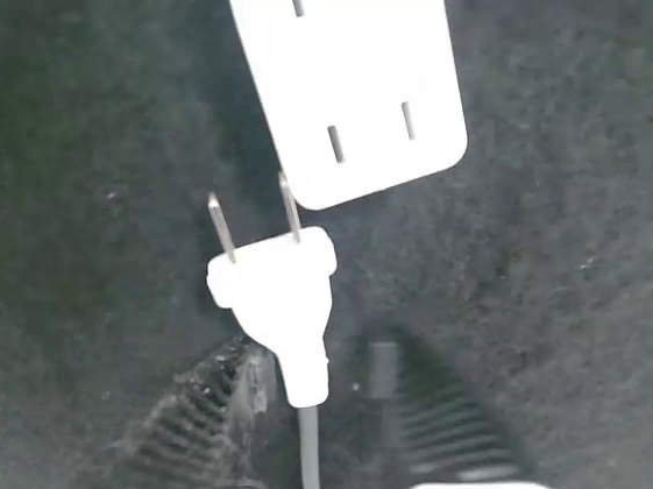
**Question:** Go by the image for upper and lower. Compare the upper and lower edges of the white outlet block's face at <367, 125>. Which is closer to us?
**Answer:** Upper.

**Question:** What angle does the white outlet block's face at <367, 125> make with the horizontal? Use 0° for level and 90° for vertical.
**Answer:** 9°.

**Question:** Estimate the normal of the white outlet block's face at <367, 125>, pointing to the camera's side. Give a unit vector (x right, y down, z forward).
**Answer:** [-0.06, 0.37, -0.93]

